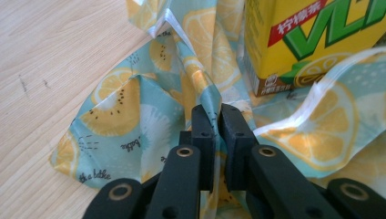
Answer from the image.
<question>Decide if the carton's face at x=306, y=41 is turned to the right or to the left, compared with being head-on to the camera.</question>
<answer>Right</answer>
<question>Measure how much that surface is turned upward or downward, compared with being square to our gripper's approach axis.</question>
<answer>43° down</answer>
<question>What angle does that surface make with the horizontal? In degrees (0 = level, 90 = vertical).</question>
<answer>87°</answer>
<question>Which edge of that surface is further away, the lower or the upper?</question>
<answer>Lower</answer>
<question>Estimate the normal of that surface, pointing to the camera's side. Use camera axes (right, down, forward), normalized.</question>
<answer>x=0.10, y=0.87, z=-0.48</answer>
